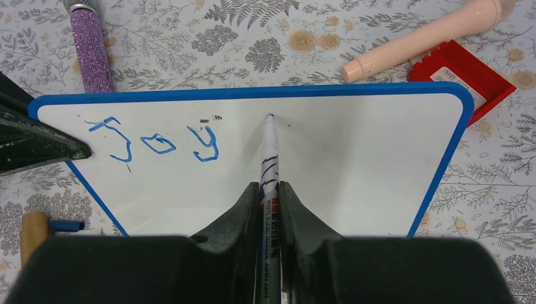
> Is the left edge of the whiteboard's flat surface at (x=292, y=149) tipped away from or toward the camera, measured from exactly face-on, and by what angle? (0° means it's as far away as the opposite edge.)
Away by 1°.
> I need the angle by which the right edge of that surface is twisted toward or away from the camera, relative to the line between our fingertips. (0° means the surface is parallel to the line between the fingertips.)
Toward by 4°.
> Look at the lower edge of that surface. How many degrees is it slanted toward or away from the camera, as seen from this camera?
Away by 40°.
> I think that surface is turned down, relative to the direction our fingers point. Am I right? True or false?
False.
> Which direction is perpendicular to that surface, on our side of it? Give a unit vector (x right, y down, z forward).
[-0.08, 0.65, -0.76]
